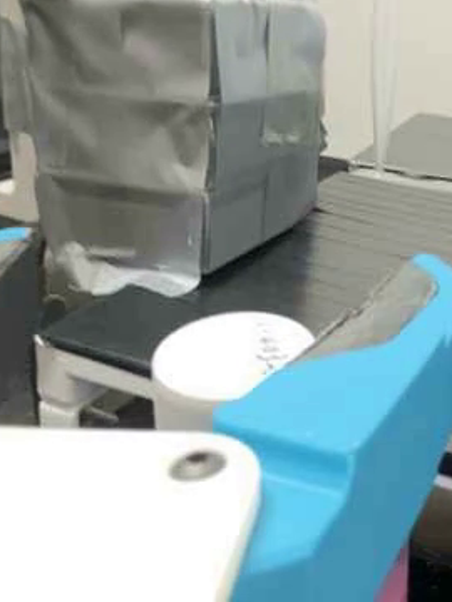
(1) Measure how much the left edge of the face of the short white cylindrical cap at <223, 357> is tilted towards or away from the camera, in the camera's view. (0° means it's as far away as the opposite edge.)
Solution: away by 4°
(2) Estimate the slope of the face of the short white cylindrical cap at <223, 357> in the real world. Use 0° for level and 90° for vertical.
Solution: 83°
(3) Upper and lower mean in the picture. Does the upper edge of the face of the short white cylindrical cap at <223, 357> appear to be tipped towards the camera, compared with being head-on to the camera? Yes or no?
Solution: no
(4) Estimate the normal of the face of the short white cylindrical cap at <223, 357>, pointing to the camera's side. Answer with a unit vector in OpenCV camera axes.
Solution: x=-0.03, y=-0.86, z=-0.50
